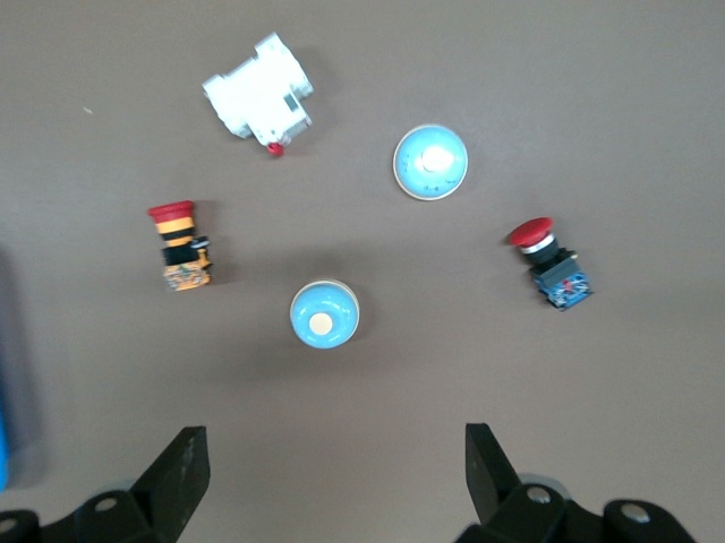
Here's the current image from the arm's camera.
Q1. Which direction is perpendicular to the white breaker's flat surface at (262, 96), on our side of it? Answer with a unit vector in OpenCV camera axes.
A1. (-0.03, 0.17, -0.99)

